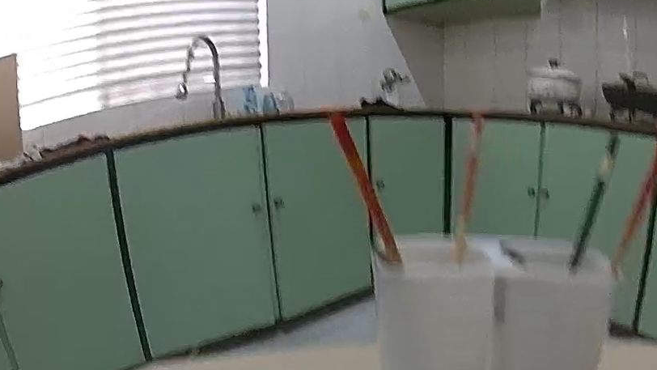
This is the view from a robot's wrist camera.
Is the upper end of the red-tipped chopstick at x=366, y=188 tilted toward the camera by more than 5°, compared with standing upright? Yes
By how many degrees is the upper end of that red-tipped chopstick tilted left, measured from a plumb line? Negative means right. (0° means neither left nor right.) 19
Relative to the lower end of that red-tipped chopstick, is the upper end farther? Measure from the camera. No
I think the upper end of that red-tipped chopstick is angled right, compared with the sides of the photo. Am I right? No
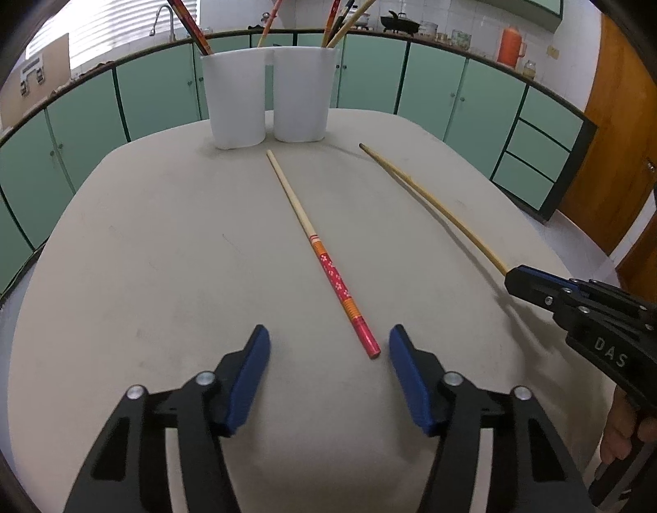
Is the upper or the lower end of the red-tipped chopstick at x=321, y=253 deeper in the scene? The upper end
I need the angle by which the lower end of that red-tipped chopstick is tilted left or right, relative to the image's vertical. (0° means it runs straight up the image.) 28° right
